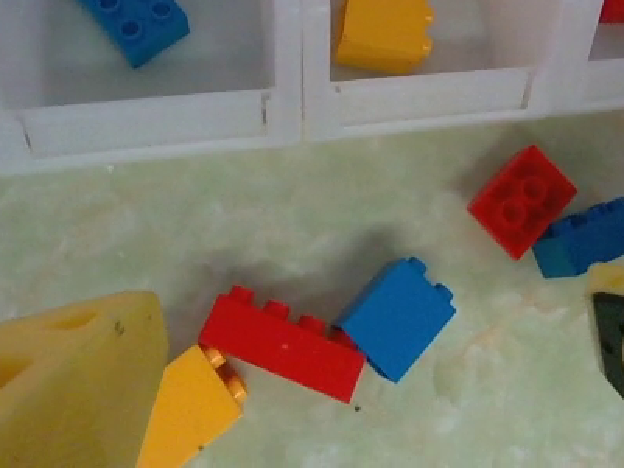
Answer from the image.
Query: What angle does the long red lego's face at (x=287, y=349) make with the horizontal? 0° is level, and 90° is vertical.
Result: 1 degree.
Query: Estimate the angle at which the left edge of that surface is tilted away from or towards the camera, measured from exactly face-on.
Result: 3 degrees towards.
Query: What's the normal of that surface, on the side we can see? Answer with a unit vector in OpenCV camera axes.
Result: (0.09, -0.08, -0.99)
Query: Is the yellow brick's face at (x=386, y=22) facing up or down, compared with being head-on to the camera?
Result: Up.
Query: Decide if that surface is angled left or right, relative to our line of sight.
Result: Right.
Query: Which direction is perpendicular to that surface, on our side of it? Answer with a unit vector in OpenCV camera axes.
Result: (0.14, -0.07, -0.99)
